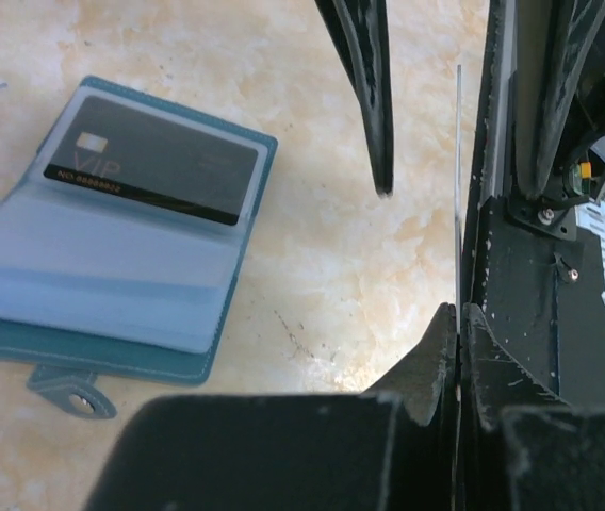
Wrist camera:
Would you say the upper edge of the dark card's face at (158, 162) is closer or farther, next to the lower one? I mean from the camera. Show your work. Normal (right, down, forward): x=0.21, y=-0.42, z=-0.88
Result: farther
